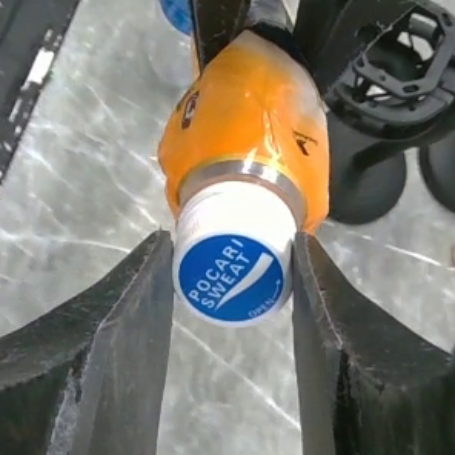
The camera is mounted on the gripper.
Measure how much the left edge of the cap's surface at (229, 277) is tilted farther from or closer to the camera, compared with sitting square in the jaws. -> 3° farther from the camera
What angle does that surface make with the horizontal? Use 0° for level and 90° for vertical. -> 45°
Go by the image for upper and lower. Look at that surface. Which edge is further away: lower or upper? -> the lower edge
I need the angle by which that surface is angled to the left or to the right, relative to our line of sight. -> 7° to the left
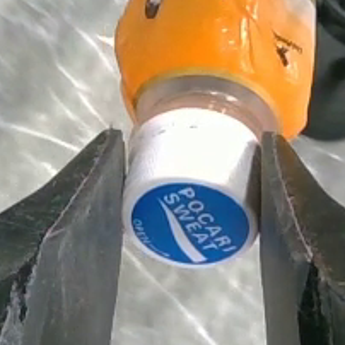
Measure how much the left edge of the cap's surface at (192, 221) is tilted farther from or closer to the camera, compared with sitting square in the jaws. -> 1° farther from the camera
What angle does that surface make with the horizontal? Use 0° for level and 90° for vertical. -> 47°
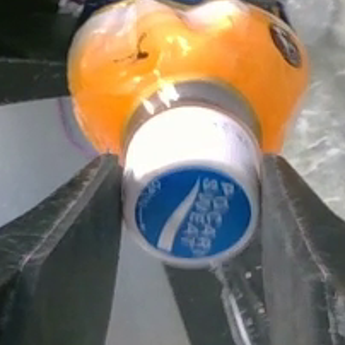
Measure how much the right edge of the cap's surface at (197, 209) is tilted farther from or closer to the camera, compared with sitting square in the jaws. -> 4° farther from the camera
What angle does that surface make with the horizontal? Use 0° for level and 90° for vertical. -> 54°
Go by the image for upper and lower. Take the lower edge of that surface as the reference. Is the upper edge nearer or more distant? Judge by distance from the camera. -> nearer
